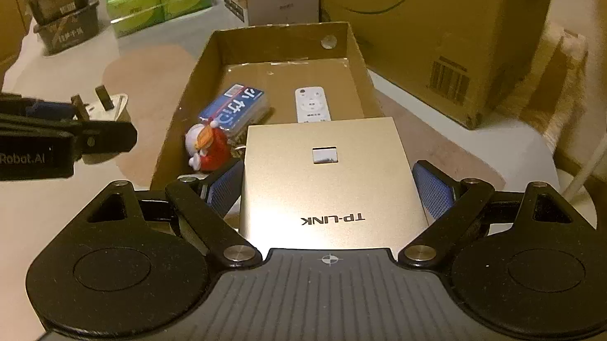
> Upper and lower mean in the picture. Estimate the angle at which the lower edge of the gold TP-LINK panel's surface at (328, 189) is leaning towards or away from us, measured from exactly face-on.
towards by 30 degrees
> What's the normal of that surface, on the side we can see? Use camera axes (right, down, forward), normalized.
[-0.06, -0.55, -0.83]
